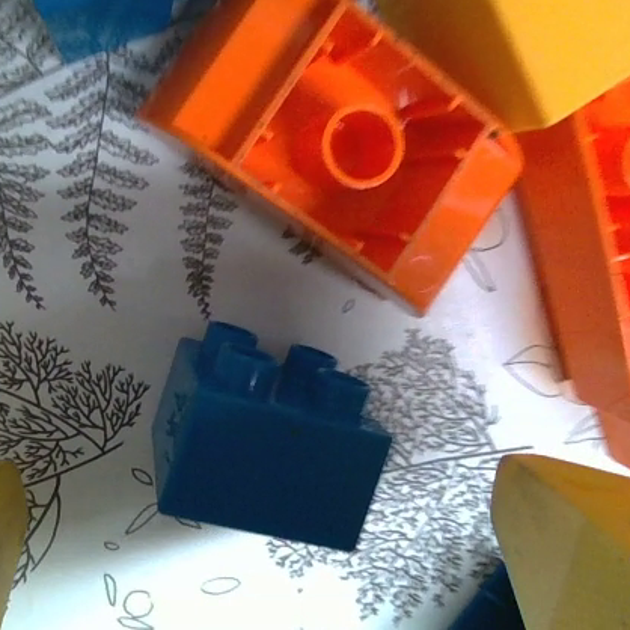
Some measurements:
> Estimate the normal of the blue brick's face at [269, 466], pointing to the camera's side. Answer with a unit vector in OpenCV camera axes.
x=0.27, y=0.22, z=-0.94
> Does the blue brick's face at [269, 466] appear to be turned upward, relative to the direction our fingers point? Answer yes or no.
yes
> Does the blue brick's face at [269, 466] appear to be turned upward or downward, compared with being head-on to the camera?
down
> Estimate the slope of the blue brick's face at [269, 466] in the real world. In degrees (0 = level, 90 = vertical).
2°
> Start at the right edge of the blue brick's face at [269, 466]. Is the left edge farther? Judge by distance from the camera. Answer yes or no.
no
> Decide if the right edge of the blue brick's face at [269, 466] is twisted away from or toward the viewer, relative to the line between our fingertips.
away
